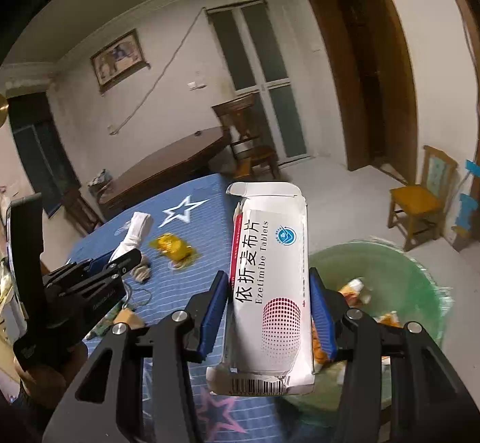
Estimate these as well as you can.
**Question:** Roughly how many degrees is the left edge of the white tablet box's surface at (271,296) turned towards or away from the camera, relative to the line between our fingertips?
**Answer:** Towards by 6°

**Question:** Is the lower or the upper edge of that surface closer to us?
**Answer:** Lower

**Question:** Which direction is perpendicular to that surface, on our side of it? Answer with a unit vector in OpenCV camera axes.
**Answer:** x=-0.01, y=-0.56, z=-0.83

